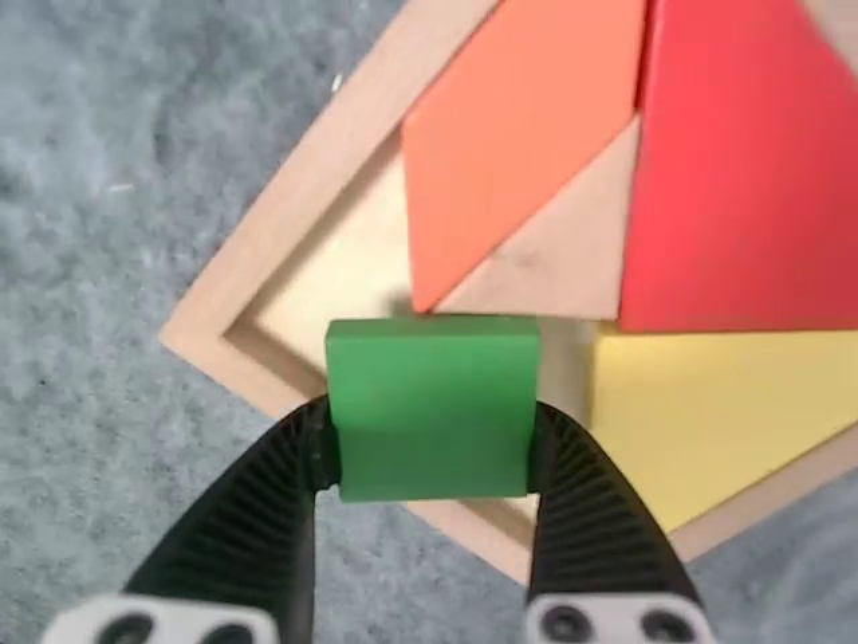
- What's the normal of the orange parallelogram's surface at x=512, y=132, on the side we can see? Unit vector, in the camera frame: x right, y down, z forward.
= (-0.08, 0.48, -0.87)
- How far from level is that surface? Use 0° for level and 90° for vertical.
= 1°
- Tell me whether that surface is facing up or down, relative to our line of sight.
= down
